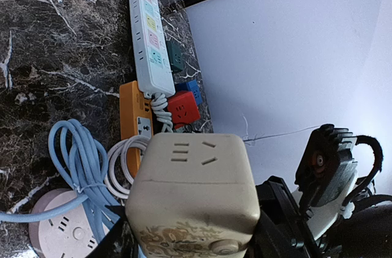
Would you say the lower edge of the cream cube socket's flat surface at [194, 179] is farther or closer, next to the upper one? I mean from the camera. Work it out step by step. Normal (right, down, forward): [0.01, -0.82, -0.57]
Result: closer
